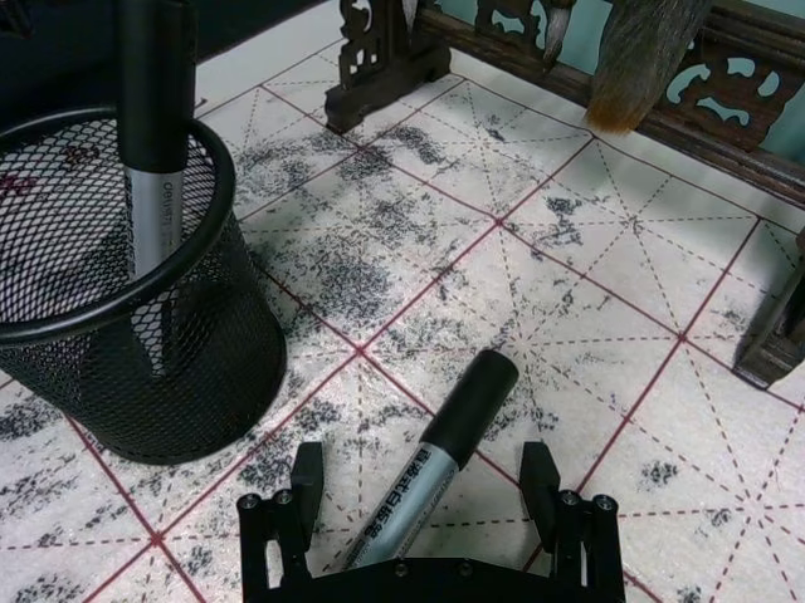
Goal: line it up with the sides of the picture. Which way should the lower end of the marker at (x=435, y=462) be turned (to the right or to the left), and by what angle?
turn it to the right by 32 degrees

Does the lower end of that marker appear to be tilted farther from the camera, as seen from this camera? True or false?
false

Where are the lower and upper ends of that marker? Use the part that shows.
(x=359, y=581) and (x=502, y=355)

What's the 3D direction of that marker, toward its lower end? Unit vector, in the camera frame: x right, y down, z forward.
x=-0.56, y=0.70, z=-0.45

